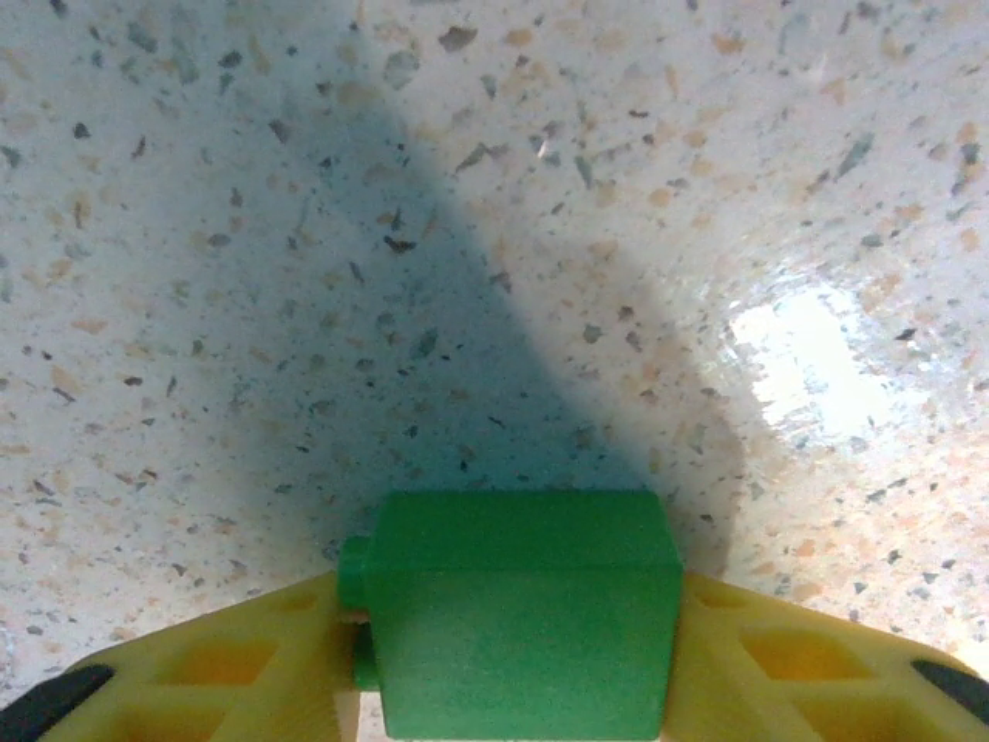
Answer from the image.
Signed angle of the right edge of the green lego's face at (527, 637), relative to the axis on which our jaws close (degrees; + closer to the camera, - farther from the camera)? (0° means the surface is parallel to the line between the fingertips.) 0
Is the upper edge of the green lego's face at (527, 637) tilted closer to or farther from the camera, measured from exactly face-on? closer to the camera
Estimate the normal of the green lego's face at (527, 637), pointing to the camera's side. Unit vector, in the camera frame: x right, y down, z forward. [-0.01, 0.37, -0.93]
